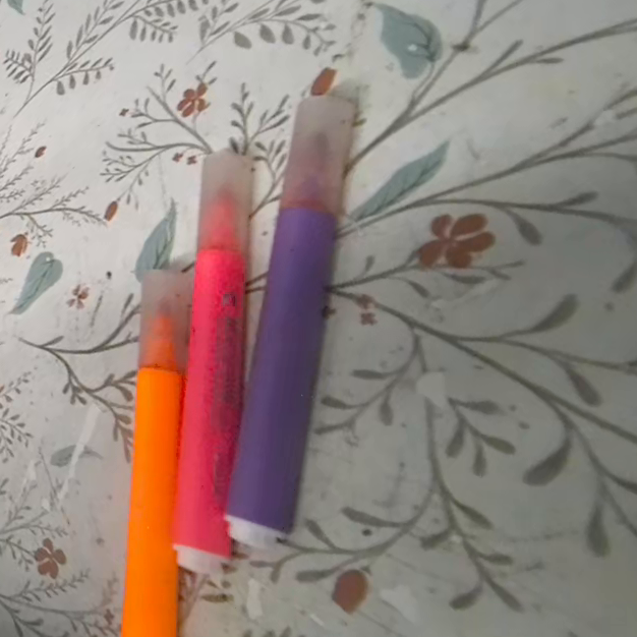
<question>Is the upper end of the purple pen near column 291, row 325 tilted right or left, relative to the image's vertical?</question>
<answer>Right.</answer>
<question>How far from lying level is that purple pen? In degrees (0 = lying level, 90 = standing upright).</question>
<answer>0 degrees.</answer>
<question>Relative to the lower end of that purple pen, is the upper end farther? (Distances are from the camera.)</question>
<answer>Yes.</answer>
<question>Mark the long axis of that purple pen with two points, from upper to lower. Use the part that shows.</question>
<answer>column 327, row 96 and column 256, row 551</answer>
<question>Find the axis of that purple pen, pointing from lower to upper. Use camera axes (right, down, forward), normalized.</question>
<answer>(0.14, -0.96, 0.24)</answer>
